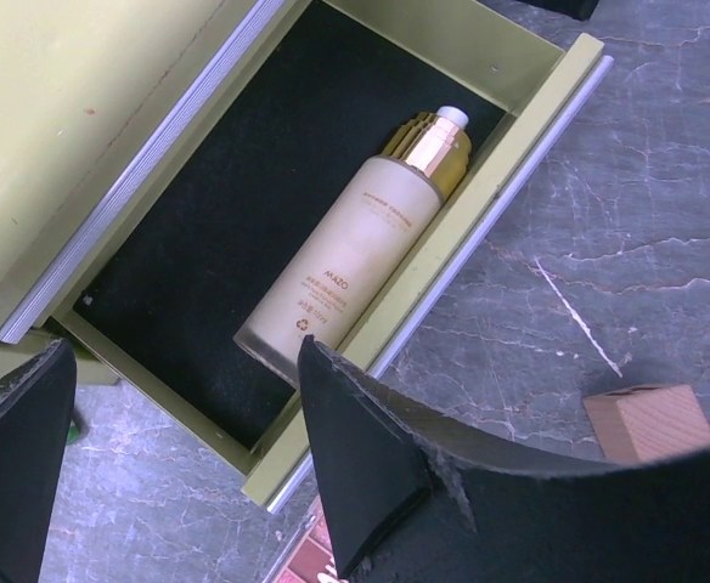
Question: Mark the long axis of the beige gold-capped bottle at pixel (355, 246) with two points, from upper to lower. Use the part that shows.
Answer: (465, 113) and (259, 362)

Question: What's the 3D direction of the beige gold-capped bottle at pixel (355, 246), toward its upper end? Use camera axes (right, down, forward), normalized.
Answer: (0.61, -0.77, 0.21)

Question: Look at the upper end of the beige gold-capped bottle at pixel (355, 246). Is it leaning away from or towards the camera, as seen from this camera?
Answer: away from the camera

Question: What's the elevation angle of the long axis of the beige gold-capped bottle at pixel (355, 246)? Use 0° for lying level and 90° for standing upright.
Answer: 1 degree

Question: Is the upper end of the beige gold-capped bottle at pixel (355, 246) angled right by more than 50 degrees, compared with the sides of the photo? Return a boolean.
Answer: false

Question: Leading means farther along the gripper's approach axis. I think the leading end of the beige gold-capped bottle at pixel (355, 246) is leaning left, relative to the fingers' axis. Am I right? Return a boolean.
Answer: false

